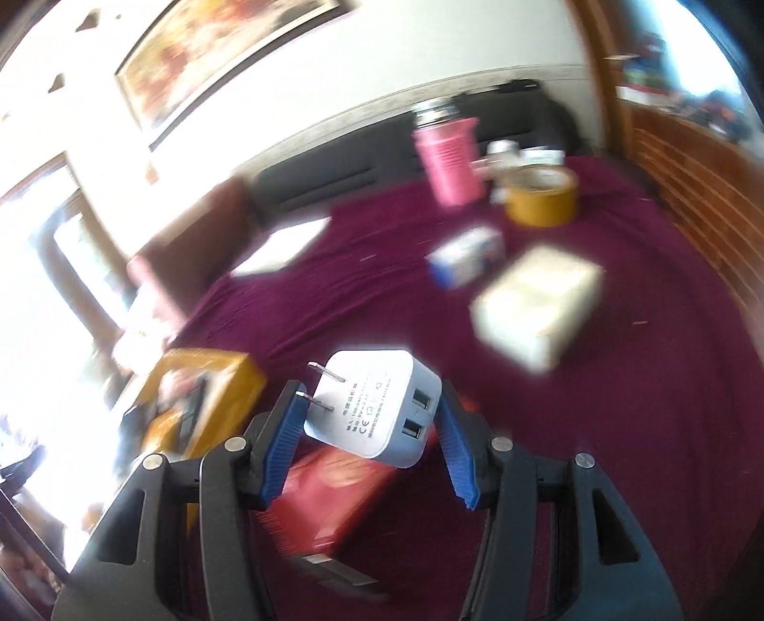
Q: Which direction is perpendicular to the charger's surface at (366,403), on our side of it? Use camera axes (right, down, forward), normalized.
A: [-0.51, -0.48, -0.71]
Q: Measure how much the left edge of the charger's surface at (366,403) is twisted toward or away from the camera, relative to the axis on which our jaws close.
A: 33 degrees away.
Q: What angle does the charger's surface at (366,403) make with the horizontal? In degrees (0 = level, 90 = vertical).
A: 17 degrees.
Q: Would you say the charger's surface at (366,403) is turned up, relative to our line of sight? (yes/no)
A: Yes.
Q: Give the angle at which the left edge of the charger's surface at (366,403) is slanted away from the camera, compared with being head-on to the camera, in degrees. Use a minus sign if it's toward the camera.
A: 35
